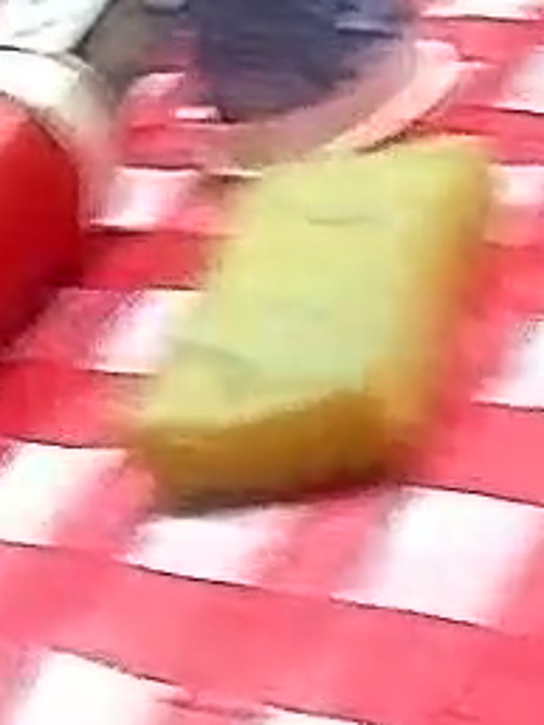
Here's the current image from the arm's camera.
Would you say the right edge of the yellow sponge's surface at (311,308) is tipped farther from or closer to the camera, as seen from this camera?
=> closer
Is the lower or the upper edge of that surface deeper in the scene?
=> upper
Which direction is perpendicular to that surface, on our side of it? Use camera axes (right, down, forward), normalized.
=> [-0.38, -0.76, -0.52]
